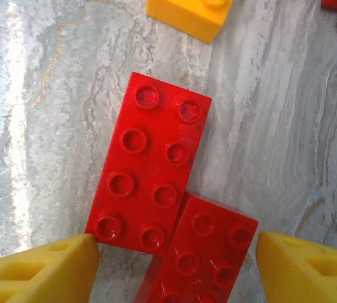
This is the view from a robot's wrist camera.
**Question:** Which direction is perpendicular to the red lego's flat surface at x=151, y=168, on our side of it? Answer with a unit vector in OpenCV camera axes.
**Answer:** (0.07, 0.04, -1.00)

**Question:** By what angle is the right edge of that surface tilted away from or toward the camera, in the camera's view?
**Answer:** 0 deg

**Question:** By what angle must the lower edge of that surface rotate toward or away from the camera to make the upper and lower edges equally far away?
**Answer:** turn it toward the camera by 7 deg

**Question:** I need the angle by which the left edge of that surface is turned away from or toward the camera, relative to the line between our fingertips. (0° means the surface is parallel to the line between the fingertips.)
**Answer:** toward by 6 deg

